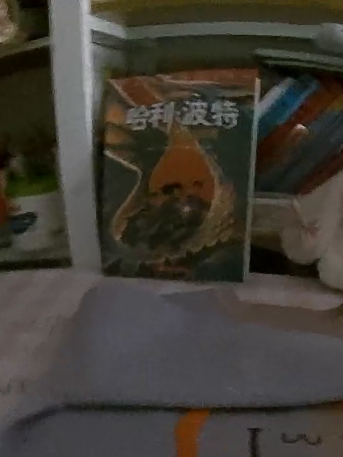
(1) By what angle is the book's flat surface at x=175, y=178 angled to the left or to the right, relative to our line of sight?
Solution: 23 degrees to the left
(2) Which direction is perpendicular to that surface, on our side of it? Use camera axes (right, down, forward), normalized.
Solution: (-0.39, 0.02, -0.92)
